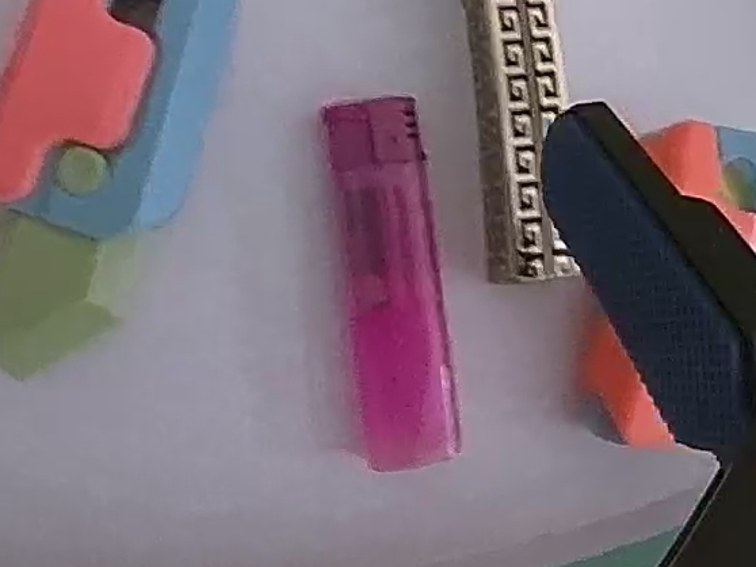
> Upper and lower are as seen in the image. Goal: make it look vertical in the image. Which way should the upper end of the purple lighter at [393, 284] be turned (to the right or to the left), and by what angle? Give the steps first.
Ends: upper [373, 96]; lower [407, 470]
Result: turn it right by 5°
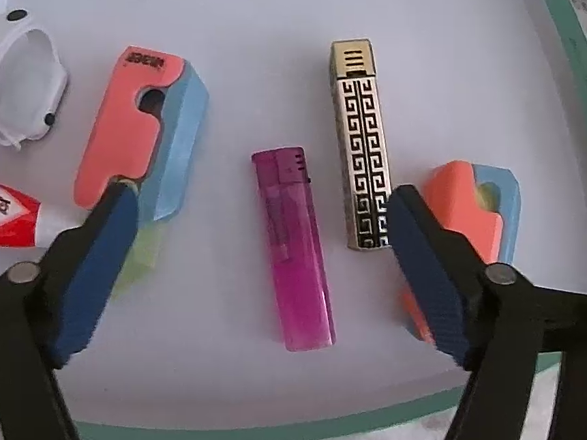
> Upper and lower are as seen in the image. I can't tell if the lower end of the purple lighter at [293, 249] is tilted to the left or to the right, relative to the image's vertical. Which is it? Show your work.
Ends: lower [307, 350]; upper [278, 148]
Result: right
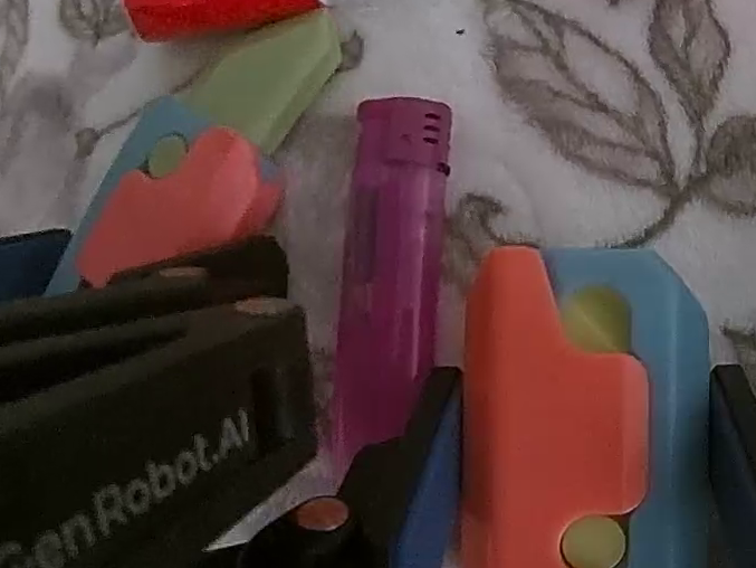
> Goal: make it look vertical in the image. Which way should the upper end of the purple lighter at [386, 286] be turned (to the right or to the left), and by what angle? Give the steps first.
Ends: upper [410, 97]; lower [371, 475]
Result: turn it left by 6°
